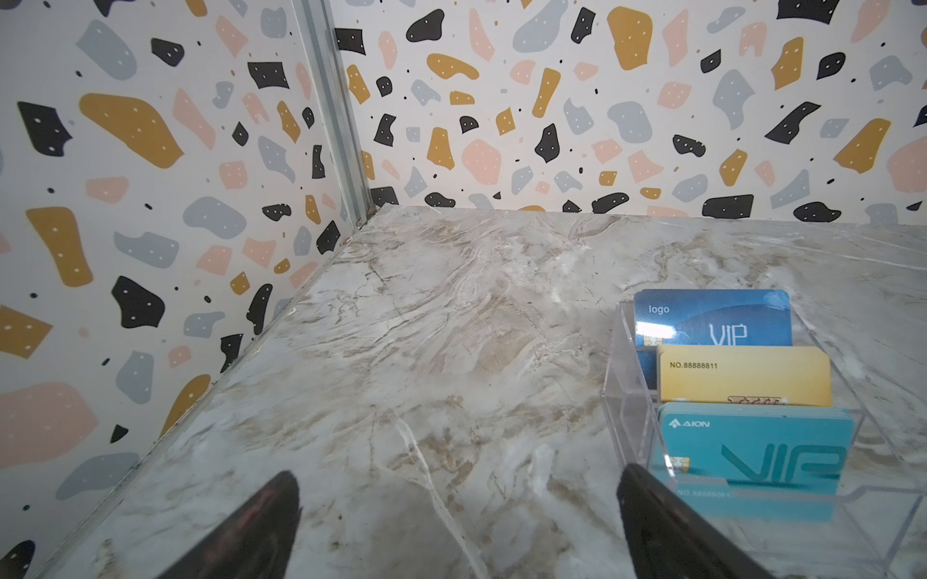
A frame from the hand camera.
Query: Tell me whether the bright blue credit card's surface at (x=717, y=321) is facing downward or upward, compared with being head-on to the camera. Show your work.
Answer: Normal (right, down, forward): (-0.09, -0.37, -0.93)
Result: Up
